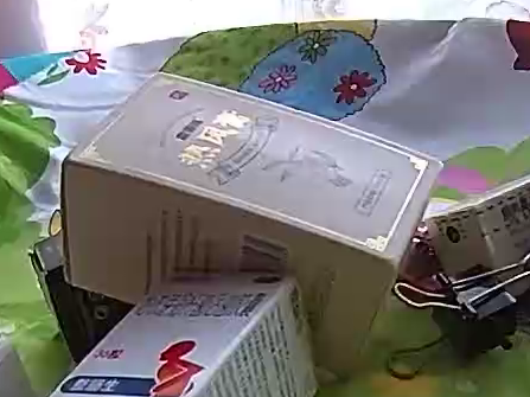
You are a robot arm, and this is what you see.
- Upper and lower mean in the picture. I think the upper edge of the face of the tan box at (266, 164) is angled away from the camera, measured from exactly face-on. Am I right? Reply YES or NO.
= YES
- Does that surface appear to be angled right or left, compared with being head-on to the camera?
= Right.
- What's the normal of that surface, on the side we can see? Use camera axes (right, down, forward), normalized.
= [0.13, -0.74, -0.66]
